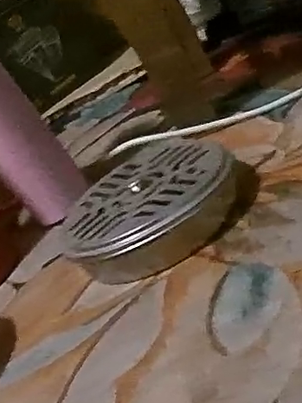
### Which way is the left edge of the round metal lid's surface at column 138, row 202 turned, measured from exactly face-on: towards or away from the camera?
Away.

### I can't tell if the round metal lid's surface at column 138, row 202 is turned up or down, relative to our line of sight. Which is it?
Up.

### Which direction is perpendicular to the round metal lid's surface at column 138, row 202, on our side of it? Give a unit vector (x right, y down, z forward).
[-0.48, -0.77, -0.41]

